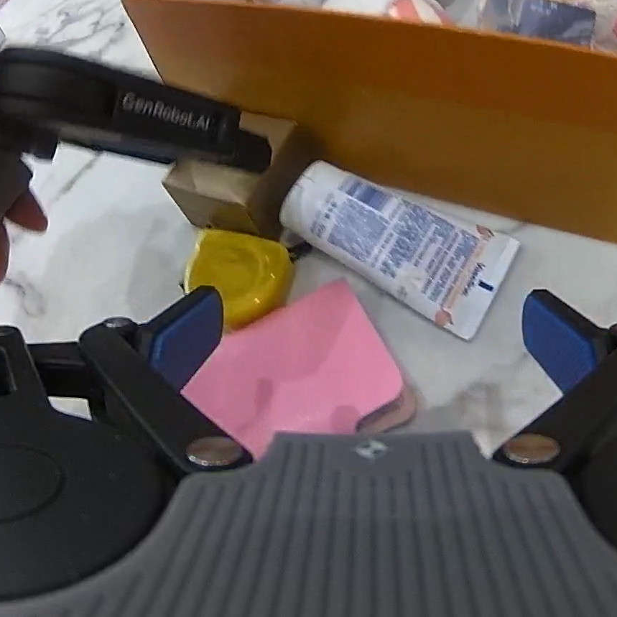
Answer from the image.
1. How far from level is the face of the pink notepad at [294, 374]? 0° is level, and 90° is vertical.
5°.
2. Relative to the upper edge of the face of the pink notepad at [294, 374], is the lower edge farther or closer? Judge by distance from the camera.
Closer.
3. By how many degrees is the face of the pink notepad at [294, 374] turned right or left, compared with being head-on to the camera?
Left by 21°.
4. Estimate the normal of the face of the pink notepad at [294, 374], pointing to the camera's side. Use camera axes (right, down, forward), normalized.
[-0.31, -0.45, -0.84]
